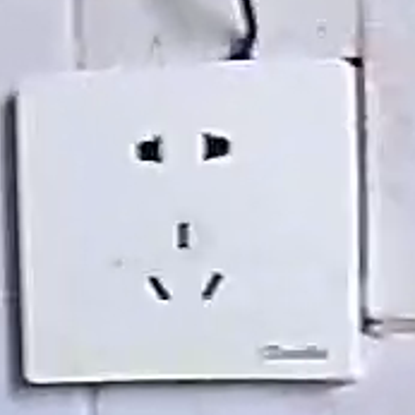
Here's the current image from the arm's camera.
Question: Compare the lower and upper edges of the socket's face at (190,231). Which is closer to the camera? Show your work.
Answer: Normal (right, down, forward): (-0.30, -0.19, -0.93)
Result: The lower edge

